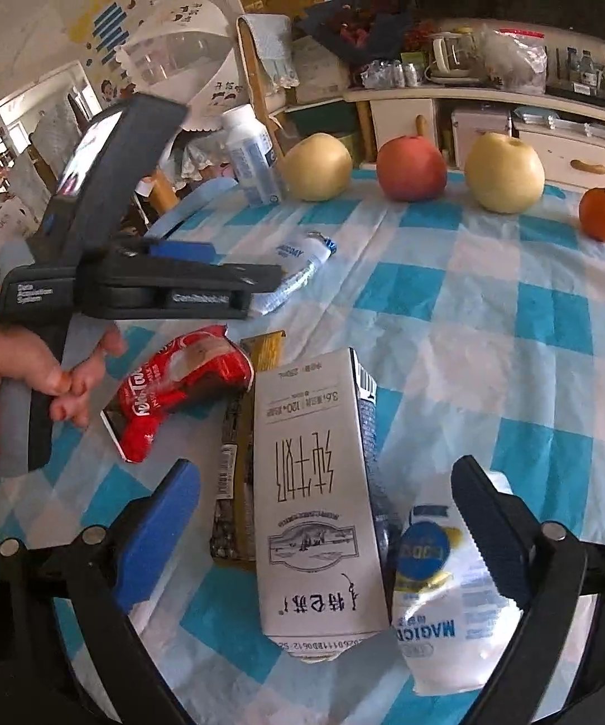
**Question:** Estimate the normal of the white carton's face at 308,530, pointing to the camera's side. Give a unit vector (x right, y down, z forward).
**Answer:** [-0.44, -0.48, -0.76]

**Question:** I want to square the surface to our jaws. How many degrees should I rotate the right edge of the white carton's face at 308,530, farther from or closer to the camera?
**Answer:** turn it farther from the camera by 22°

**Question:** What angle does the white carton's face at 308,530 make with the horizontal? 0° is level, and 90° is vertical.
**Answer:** 11°

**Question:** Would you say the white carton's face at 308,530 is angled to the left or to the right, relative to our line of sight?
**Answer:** to the left

